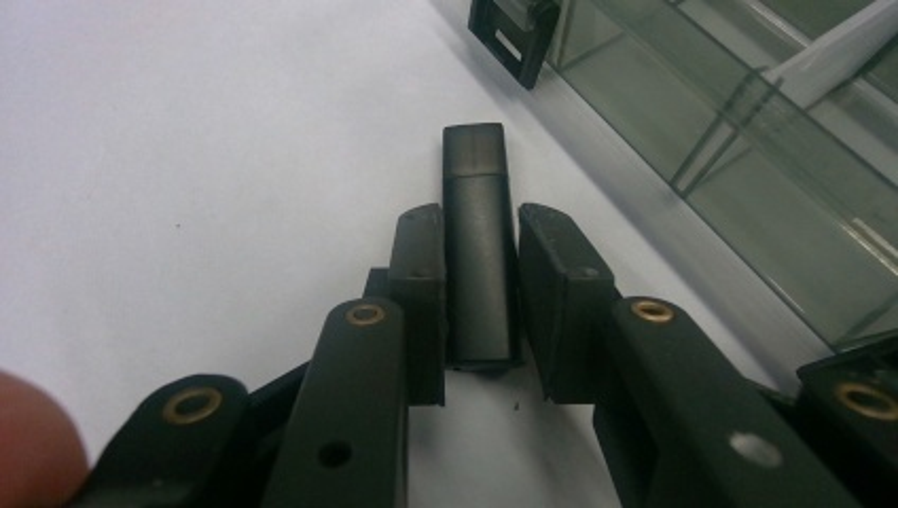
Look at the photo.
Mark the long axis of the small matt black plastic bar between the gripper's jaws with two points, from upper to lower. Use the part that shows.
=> column 472, row 124 and column 485, row 369
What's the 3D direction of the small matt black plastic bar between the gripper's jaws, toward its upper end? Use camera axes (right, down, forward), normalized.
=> x=-0.03, y=-0.94, z=0.34
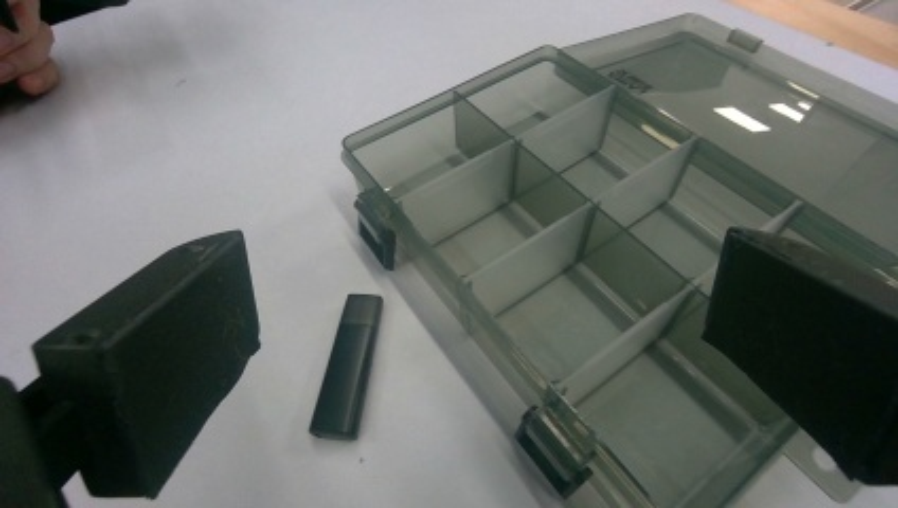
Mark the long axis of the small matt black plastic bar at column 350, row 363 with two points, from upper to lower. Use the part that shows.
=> column 366, row 293 and column 331, row 438
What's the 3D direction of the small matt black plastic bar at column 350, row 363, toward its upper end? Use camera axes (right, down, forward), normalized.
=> x=0.10, y=-0.80, z=0.59
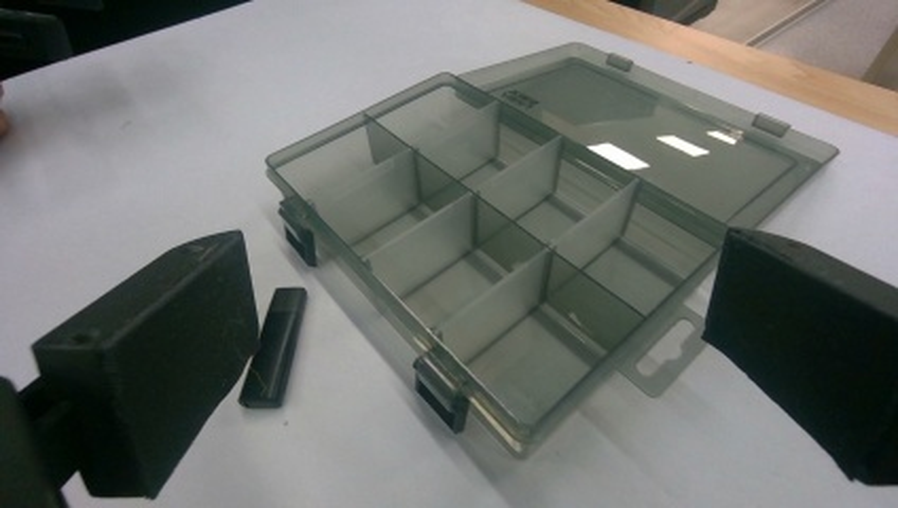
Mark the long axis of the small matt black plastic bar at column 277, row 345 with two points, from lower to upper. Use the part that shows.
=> column 259, row 409 and column 293, row 286
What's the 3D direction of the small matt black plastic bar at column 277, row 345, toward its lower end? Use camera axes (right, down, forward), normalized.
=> x=0.00, y=0.76, z=-0.65
